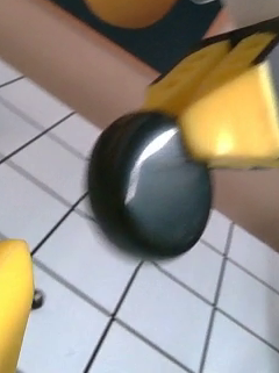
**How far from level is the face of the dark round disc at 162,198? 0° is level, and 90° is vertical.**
45°

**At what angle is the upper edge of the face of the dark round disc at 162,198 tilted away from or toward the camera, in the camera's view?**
2° toward

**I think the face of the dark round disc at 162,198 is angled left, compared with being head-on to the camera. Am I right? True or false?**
False

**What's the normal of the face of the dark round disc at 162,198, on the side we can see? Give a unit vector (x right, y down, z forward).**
(0.62, 0.01, -0.78)

